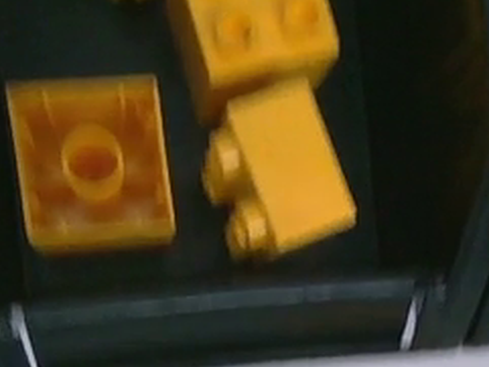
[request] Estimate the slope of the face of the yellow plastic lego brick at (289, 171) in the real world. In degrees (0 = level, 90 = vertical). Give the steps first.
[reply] Normal (right, down, forward): [0.07, -0.18, -0.98]
Up: [0.12, -0.22, -0.97]
Result: 4°
